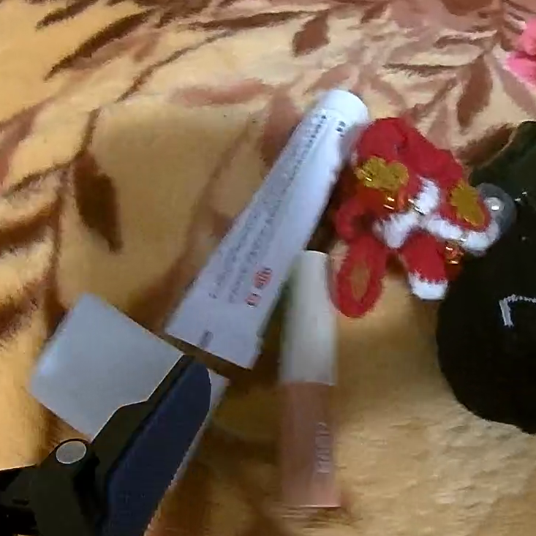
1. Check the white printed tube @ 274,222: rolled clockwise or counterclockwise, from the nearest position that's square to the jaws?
clockwise
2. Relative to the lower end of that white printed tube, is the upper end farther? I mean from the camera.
yes
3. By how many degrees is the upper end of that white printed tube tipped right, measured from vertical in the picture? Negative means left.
30
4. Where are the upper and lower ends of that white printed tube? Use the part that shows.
352,94 and 203,354
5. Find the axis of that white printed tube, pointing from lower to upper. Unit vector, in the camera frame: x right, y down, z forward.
x=0.47, y=-0.85, z=0.23
